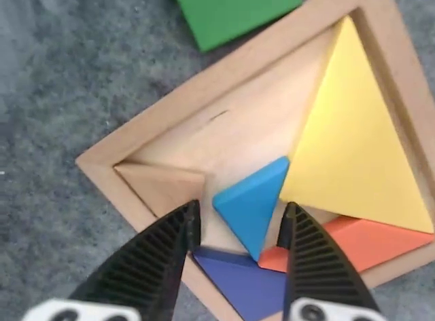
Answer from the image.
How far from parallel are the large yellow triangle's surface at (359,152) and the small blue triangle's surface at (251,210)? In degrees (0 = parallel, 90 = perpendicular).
4°
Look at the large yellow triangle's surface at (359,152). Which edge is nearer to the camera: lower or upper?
upper
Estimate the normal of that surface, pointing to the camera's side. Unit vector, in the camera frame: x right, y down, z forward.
(-0.06, 0.36, -0.93)
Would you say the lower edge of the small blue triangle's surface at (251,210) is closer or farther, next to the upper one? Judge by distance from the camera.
farther
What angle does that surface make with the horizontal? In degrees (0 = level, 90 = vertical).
2°
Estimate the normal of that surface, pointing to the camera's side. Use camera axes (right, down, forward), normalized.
(0.01, 0.36, -0.93)
